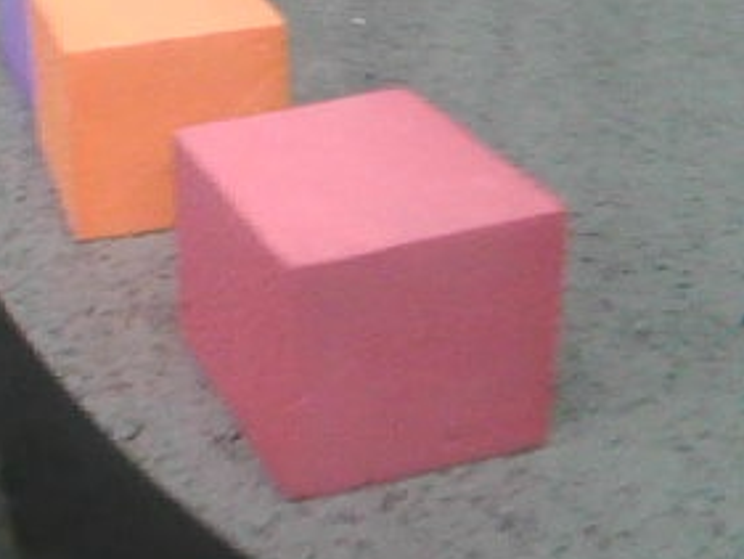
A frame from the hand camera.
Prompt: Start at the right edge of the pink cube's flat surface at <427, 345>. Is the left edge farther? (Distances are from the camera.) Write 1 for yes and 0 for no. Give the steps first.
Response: Normal (right, down, forward): (0.45, 0.51, -0.73)
Result: 0

